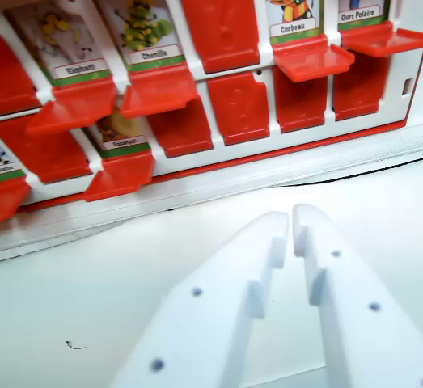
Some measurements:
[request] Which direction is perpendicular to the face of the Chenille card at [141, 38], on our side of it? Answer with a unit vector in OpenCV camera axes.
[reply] [0.08, 0.69, -0.72]
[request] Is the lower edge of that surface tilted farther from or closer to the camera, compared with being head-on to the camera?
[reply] farther from the camera
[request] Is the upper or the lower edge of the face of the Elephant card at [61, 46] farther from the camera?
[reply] the lower edge
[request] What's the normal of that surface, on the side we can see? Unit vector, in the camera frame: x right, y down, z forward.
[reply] [0.11, 0.70, -0.70]
